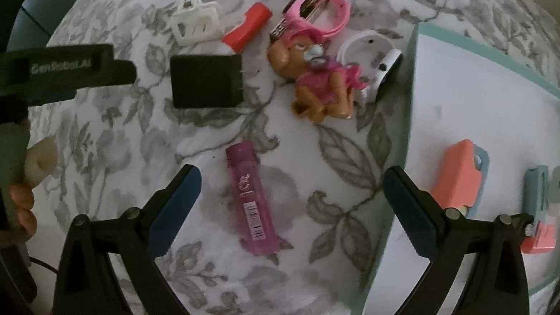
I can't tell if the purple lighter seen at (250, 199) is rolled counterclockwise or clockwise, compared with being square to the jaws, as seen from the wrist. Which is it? counterclockwise
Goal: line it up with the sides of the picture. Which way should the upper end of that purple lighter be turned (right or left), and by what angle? turn it 13° right
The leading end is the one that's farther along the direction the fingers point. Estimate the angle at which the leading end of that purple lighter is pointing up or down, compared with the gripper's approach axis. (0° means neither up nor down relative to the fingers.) 51° up
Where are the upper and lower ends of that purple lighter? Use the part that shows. (239, 142) and (265, 255)
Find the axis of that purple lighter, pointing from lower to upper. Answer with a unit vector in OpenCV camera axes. (-0.22, -0.96, 0.17)
